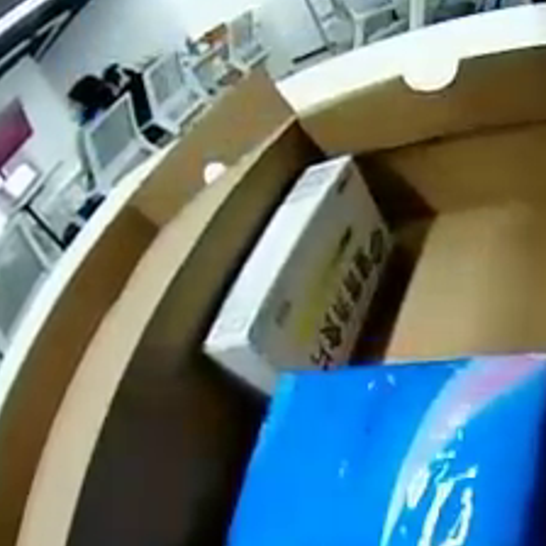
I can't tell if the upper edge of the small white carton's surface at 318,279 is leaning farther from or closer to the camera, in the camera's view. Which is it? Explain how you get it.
Normal (right, down, forward): x=0.72, y=-0.19, z=-0.67
Result: Farther
